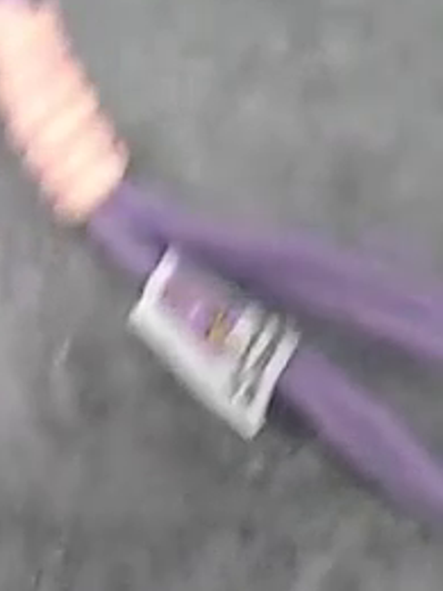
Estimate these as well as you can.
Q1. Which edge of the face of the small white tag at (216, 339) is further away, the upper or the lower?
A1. Upper.

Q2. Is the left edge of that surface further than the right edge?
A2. No.

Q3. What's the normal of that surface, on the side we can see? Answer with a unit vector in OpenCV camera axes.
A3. [0.38, -0.38, -0.84]

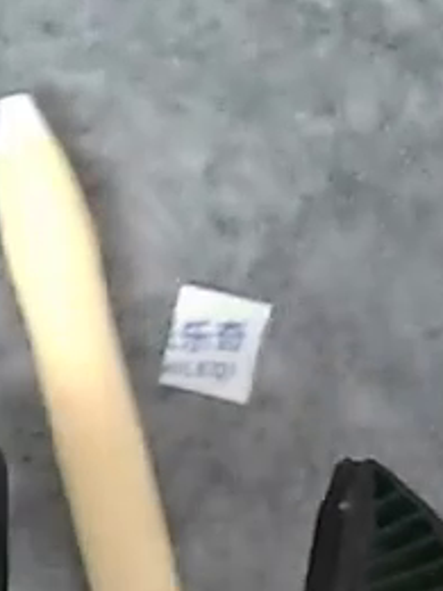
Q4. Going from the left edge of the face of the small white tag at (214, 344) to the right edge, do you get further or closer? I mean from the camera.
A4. Further.

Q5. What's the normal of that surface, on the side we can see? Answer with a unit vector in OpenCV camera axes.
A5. [0.29, 0.12, -0.95]

